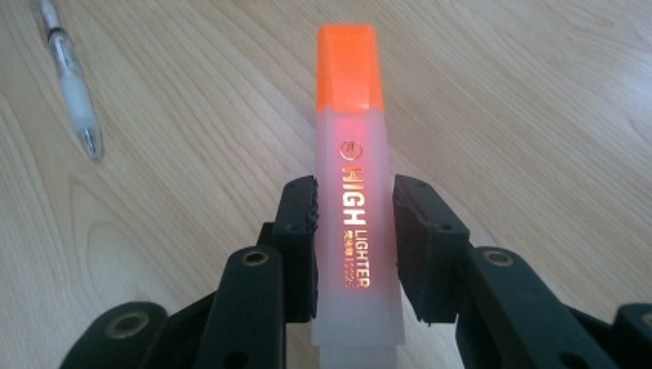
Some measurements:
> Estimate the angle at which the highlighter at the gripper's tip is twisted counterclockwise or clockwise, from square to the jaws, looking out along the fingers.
0 degrees.
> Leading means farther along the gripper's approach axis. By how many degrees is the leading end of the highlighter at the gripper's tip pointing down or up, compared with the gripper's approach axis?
54 degrees up.
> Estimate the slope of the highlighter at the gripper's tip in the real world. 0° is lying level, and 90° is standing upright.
6 degrees.
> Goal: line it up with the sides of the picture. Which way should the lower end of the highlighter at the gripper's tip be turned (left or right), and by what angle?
Turn it 1 degree left.
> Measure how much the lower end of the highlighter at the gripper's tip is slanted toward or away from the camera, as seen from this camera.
21 degrees toward.
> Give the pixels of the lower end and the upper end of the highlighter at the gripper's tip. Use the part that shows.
(358, 368) and (351, 23)
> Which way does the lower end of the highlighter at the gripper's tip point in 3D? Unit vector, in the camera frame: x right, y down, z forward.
[-0.01, 0.95, -0.31]
